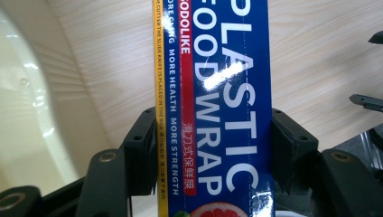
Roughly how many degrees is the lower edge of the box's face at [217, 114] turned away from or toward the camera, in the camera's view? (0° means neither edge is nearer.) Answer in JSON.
{"direction": "toward", "degrees": 2}

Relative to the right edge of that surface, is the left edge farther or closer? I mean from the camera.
closer

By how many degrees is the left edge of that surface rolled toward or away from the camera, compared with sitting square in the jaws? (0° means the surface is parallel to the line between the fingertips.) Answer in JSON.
{"direction": "toward", "degrees": 5}

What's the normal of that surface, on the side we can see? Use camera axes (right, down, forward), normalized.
[0.08, -0.06, -0.99]

